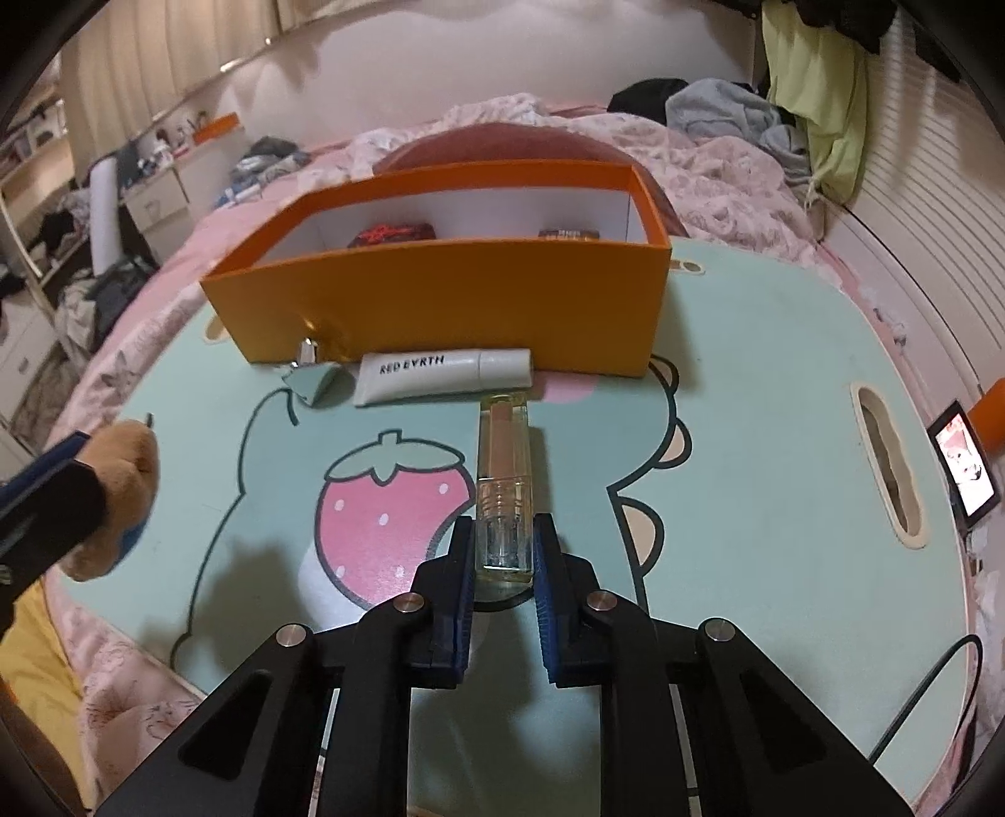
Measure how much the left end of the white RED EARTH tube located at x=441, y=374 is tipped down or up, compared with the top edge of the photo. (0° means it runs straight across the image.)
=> 3 degrees down
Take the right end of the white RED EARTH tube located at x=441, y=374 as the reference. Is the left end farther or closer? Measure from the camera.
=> farther
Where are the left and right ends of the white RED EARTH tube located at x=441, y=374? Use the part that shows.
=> x=351, y=380 and x=532, y=371
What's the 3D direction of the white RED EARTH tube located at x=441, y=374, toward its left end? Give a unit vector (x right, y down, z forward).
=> x=-0.98, y=0.02, z=0.18
